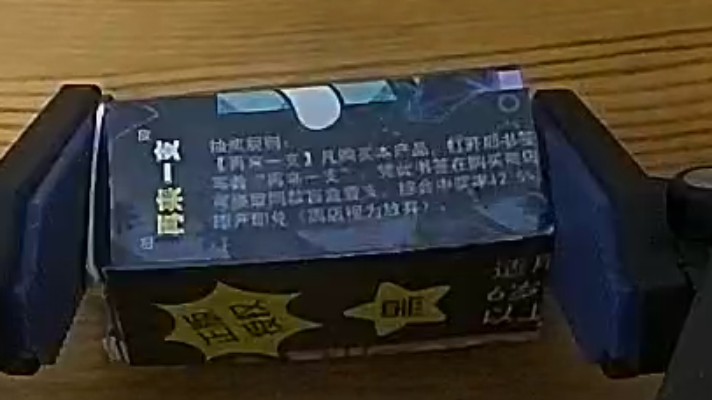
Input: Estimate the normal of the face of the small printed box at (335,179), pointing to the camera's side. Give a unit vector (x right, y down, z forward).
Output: [-0.04, -0.44, -0.90]
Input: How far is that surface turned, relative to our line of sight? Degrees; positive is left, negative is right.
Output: 4
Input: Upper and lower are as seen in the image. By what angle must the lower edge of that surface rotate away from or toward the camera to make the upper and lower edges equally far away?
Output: turn it away from the camera by 27 degrees
